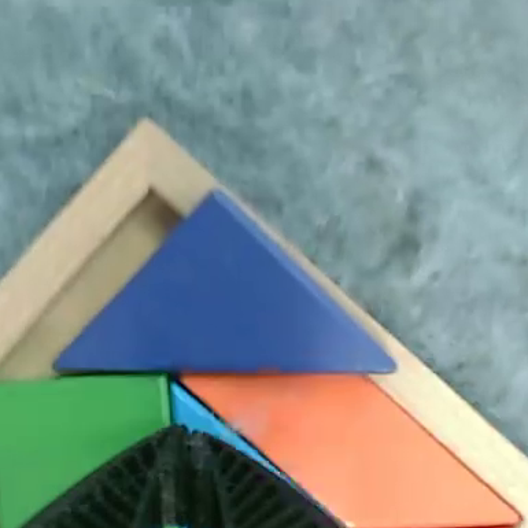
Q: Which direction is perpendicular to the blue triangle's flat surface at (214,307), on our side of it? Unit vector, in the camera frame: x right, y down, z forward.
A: (0.05, -0.07, -1.00)
